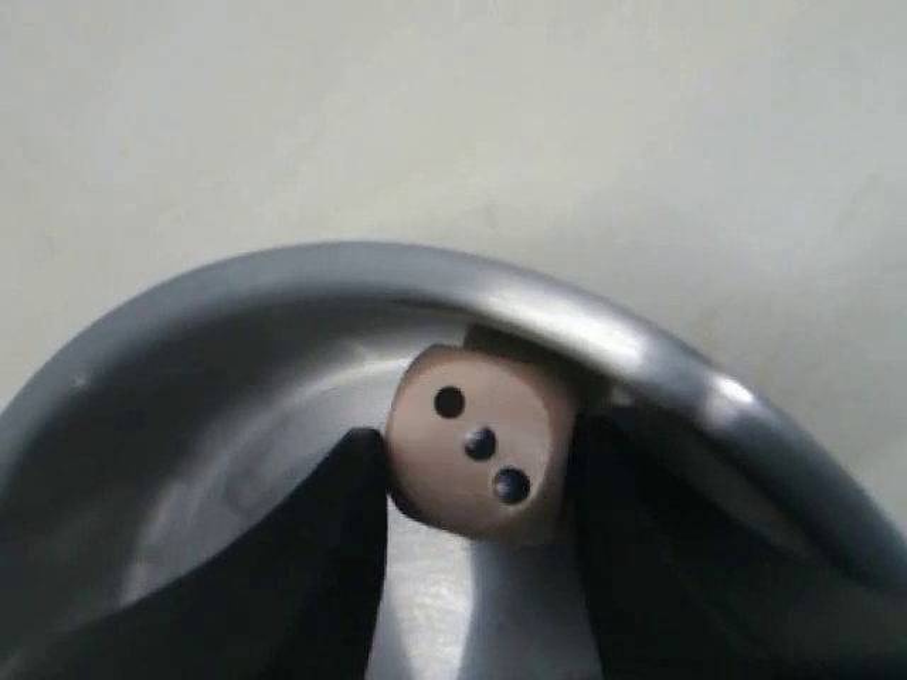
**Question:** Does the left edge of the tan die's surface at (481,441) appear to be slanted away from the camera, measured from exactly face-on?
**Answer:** yes

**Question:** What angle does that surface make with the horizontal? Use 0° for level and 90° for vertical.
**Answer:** 5 deg

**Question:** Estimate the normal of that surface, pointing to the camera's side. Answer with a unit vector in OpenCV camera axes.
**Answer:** x=-0.25, y=-0.01, z=-0.97

